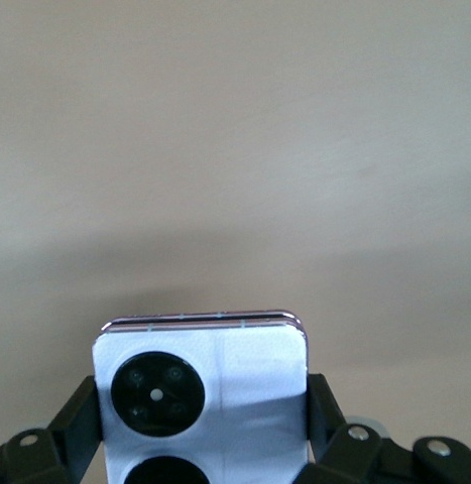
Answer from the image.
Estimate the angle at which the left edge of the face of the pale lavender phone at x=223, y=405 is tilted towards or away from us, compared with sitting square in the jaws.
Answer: towards us by 3 degrees
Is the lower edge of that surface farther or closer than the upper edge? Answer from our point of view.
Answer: farther
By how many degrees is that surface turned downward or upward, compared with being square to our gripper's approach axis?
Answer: downward by 3 degrees
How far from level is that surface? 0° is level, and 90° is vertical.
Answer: 7 degrees
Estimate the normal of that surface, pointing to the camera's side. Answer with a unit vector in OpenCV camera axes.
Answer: x=0.07, y=0.16, z=-0.98
